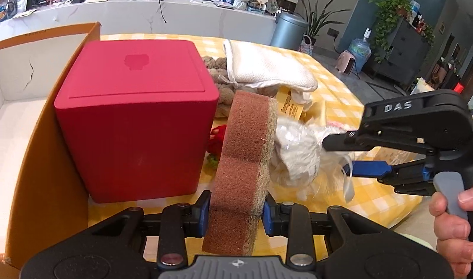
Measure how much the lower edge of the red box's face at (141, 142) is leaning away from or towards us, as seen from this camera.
Away from us by 46°.
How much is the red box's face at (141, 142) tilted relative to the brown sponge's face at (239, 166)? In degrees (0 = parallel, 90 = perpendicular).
60°.
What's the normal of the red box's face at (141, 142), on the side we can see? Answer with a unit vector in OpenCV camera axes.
(0.33, 0.71, -0.62)
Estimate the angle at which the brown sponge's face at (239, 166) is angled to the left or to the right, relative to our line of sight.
To the left by 2°.
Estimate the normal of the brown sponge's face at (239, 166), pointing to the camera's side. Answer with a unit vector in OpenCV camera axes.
(-0.05, -0.15, -0.99)
